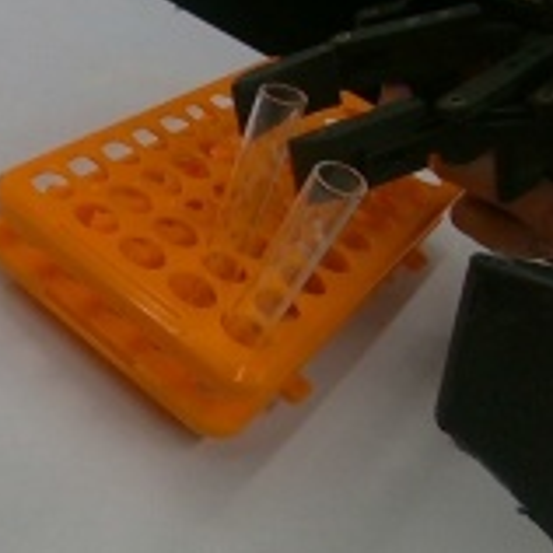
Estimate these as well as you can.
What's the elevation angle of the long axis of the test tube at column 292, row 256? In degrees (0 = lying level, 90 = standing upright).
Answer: 82°
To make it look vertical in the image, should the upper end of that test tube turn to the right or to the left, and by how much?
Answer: Turn it 32° left
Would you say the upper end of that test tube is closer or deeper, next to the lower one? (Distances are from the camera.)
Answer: Closer
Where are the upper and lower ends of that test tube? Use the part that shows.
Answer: column 348, row 166 and column 239, row 341
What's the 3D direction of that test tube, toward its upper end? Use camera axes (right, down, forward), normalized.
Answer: (0.37, -0.64, -0.67)
